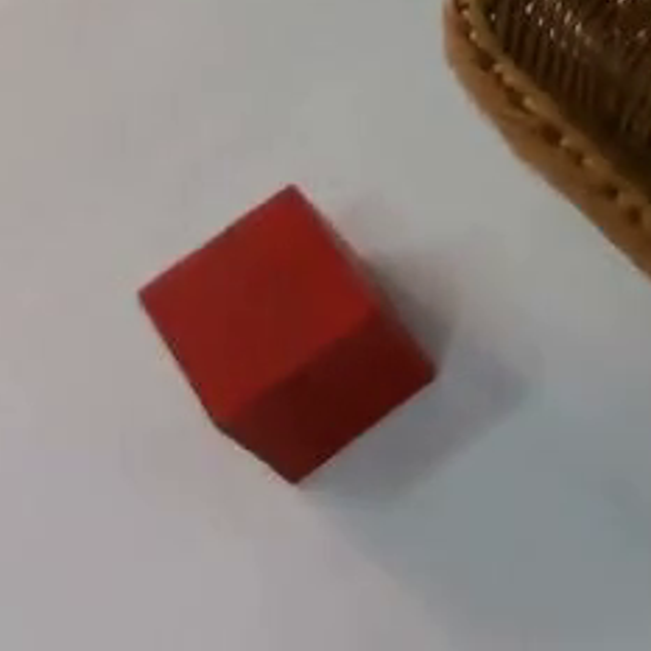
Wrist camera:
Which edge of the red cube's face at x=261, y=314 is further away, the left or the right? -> The left edge
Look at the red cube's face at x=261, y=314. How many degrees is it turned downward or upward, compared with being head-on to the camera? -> Upward by 25°
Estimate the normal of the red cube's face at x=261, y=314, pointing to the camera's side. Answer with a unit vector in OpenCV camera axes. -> (-0.37, -0.37, -0.85)
